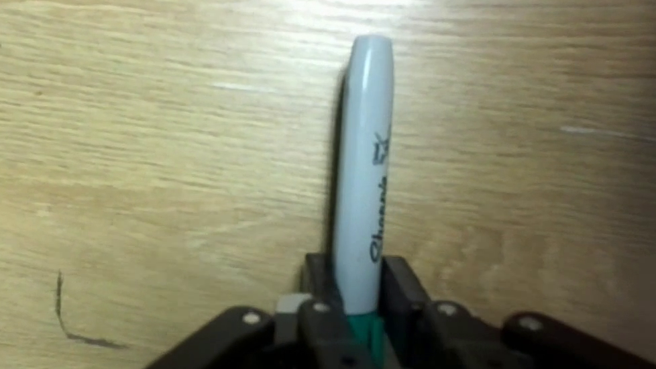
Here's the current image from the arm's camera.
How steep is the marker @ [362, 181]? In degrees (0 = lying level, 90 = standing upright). 9°
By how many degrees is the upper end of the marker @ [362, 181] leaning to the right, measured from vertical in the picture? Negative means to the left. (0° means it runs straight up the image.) 4
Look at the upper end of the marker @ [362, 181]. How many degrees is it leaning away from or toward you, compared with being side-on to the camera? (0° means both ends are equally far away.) 6° away from me
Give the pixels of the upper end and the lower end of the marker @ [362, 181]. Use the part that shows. [372, 35] and [353, 316]
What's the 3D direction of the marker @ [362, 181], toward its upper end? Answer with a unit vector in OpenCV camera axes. (0.06, -1.00, 0.08)
